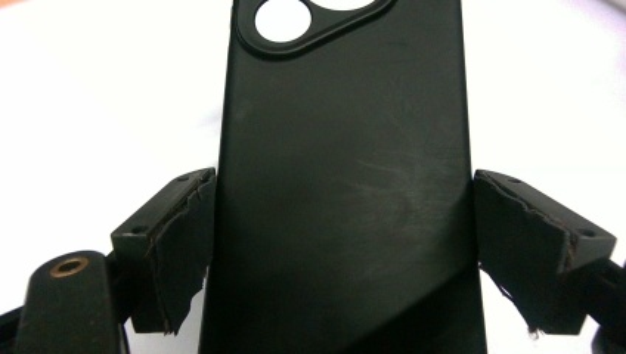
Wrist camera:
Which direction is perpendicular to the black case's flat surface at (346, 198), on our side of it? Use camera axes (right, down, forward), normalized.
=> x=-0.09, y=-0.19, z=-0.98
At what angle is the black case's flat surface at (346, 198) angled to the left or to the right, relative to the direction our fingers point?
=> 6 degrees to the left
